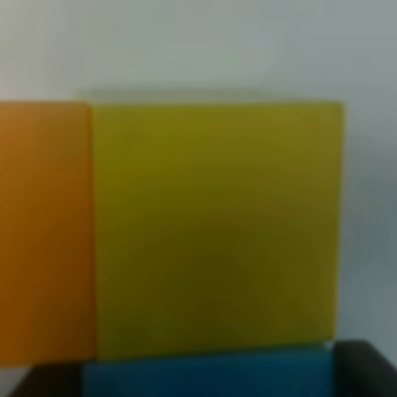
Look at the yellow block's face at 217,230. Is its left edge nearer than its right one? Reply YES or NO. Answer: YES
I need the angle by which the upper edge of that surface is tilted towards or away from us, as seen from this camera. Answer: Towards us by 11°.
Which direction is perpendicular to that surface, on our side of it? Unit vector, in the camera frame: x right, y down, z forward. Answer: [0.23, 0.14, -0.96]
